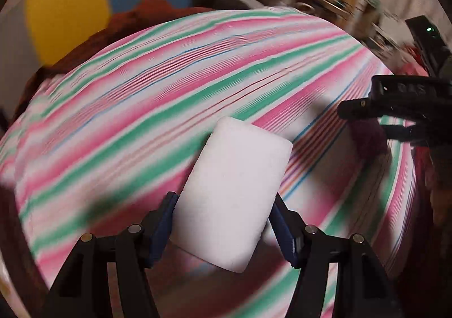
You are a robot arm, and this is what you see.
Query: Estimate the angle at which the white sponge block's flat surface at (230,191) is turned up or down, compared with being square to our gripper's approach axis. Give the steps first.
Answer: Normal (right, down, forward): (0.01, -0.36, -0.93)
Fingers: (-0.03, -0.32, 0.95)
Result: up by 40 degrees
